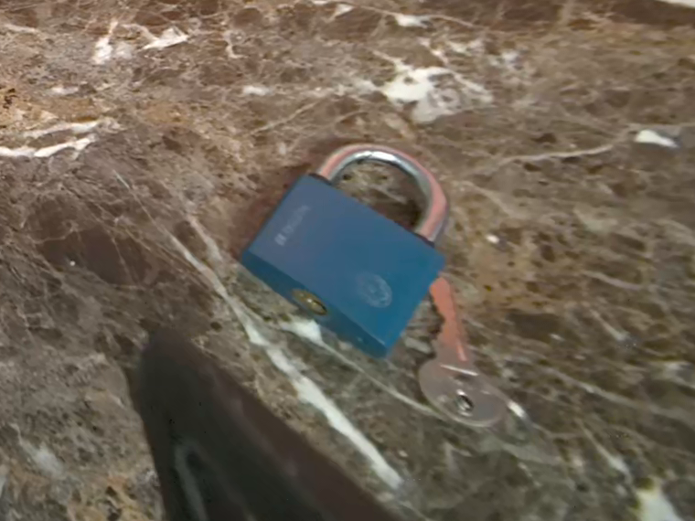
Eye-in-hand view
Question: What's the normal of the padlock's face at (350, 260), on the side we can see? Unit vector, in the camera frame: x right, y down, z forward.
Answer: (0.29, -0.38, -0.88)

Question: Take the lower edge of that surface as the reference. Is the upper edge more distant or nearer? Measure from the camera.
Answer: More distant

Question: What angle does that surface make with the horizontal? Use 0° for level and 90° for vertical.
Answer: 2°

